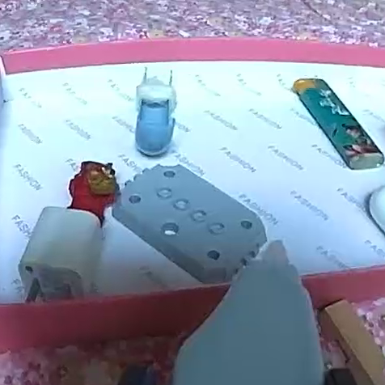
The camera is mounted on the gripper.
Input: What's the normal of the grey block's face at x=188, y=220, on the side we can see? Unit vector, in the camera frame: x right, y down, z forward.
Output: [0.10, -0.69, -0.72]
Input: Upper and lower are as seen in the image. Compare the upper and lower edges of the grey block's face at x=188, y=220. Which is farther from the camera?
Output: upper
